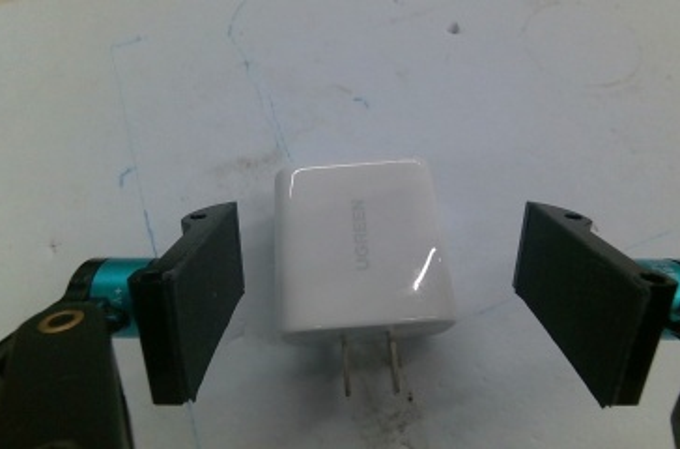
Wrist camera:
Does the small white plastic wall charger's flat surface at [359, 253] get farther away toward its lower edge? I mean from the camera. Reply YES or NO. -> NO
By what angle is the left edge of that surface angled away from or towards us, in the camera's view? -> 2° towards
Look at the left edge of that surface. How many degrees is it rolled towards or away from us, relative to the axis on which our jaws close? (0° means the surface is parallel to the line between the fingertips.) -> 0°
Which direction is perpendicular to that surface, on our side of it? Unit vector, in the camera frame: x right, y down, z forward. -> (-0.01, -0.42, -0.91)
